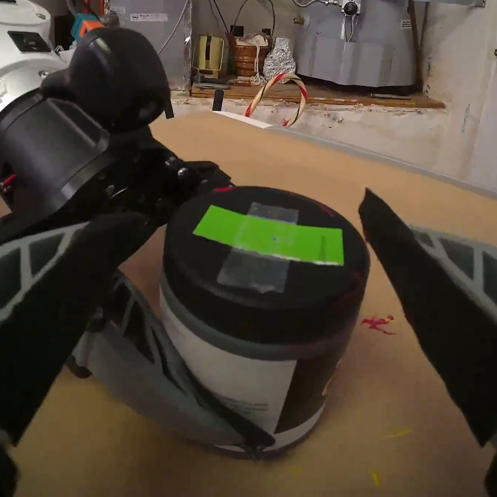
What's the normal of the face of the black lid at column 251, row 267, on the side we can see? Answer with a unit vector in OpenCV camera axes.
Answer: x=0.05, y=-0.73, z=-0.68
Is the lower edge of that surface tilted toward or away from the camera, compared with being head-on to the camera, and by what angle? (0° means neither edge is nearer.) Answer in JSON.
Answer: {"direction": "toward", "degrees": 44}
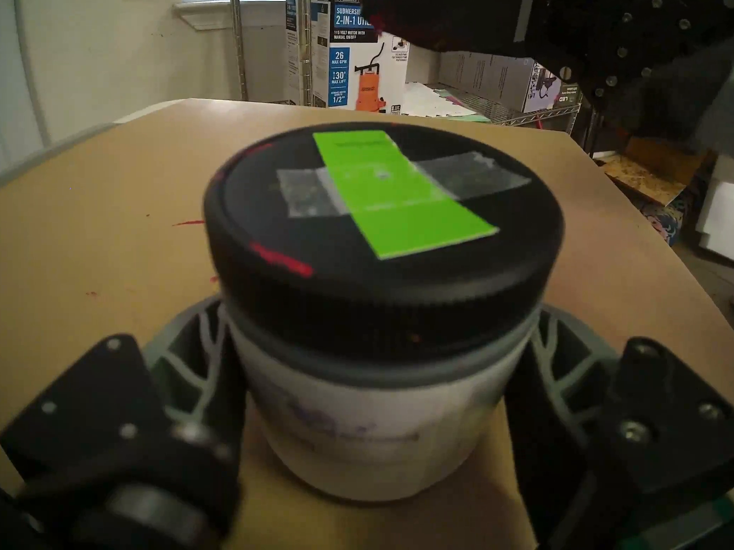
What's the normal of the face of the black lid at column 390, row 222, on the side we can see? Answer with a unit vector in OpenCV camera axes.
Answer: x=0.04, y=-0.69, z=-0.72
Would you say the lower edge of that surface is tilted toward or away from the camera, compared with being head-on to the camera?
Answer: Toward
